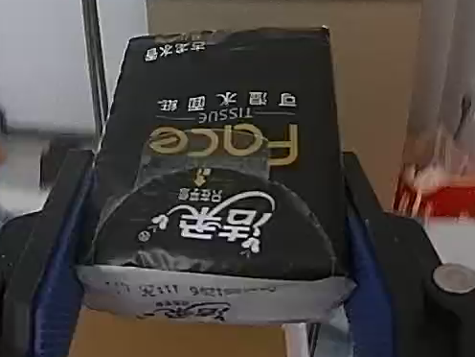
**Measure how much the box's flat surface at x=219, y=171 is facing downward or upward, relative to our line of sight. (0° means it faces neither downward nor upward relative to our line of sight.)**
35 degrees upward

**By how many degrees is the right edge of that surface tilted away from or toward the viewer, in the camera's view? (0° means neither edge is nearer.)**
7 degrees toward the viewer

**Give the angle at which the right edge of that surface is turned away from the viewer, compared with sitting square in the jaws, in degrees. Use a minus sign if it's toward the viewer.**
-7

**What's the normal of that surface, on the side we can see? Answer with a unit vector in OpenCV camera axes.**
[-0.07, -0.57, -0.82]

